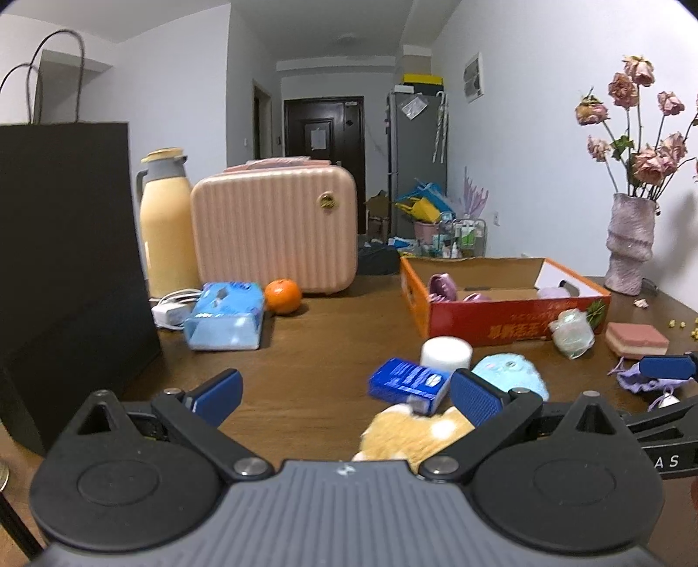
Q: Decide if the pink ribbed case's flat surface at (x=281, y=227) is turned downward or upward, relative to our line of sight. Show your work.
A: Normal (right, down, forward): [0.03, 0.33, -0.94]
Result: Down
